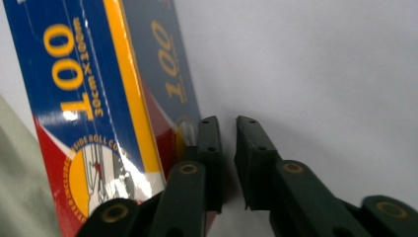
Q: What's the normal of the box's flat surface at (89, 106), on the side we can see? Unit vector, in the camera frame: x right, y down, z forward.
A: (-0.26, 0.10, -0.96)
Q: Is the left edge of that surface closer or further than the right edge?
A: Further.
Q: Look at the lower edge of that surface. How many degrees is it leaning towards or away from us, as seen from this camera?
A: Away from us by 4°.
